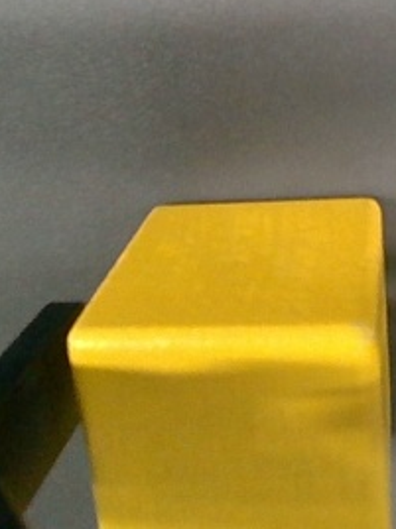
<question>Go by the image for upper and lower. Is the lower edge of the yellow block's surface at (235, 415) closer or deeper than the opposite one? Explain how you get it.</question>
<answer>Normal (right, down, forward): [-0.19, 0.46, -0.87]
Result: deeper</answer>
